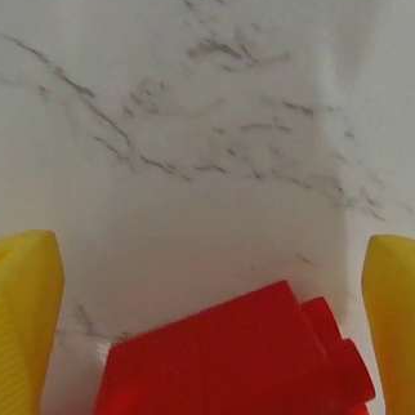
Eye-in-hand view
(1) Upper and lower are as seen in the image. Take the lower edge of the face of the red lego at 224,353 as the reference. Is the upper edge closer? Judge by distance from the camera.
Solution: no
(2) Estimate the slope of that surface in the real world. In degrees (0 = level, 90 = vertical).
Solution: 88°
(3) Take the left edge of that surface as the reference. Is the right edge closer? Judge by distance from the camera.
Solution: yes
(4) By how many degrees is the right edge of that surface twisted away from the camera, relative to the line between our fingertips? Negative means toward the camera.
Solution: -19
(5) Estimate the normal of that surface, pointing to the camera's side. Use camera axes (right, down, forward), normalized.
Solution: (-0.32, -0.90, -0.28)
